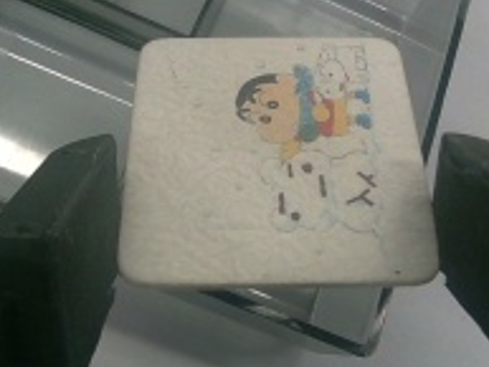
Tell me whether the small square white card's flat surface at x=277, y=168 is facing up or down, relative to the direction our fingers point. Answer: Up
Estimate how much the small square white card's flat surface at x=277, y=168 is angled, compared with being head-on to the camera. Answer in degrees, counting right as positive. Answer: 5
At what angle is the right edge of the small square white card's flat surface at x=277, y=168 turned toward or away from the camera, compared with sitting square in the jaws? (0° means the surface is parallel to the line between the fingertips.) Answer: 0 degrees
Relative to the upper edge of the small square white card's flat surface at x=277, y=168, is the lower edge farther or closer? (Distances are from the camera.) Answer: Closer
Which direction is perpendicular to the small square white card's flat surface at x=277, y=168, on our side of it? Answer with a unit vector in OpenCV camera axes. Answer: x=0.02, y=-0.43, z=-0.90
